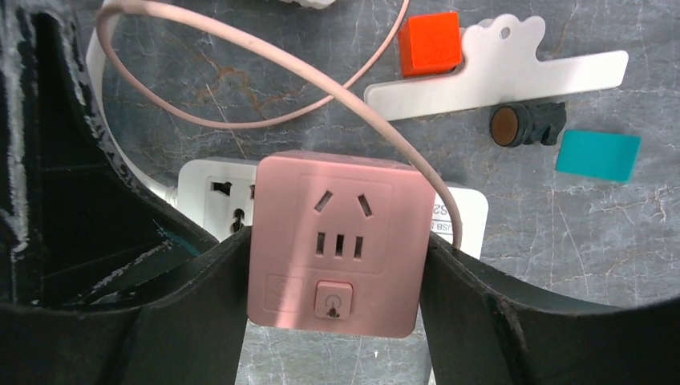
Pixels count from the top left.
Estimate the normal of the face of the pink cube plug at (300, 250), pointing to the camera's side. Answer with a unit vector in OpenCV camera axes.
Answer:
(0.03, 0.14, -0.99)
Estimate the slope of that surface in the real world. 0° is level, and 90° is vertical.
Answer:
1 degree
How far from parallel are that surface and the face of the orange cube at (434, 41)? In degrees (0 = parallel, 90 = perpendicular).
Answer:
1 degree
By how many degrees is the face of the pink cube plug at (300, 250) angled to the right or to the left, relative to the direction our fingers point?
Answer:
to the right by 2 degrees
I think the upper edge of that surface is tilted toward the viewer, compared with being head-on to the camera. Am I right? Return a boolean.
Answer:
true
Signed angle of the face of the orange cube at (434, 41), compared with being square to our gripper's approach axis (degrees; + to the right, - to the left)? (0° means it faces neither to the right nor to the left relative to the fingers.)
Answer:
2
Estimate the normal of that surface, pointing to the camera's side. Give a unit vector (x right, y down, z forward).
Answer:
(0.03, 0.15, -0.99)
